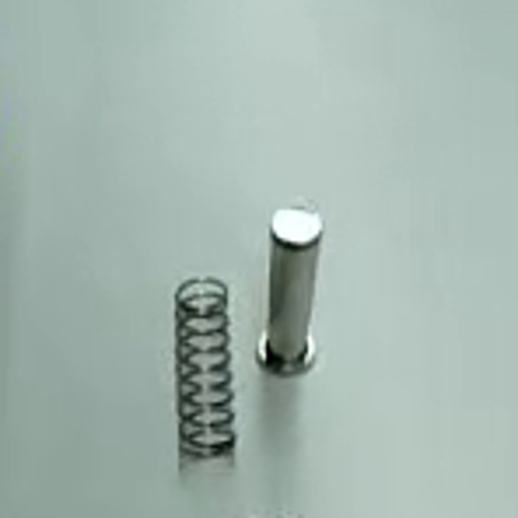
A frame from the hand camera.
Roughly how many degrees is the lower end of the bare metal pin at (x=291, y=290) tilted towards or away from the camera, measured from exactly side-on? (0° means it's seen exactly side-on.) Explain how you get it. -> Ends: lower (x=284, y=373); upper (x=299, y=207)
Axis, upper to lower (right, down, forward): x=-0.01, y=0.63, z=0.78
Result: away by 54 deg
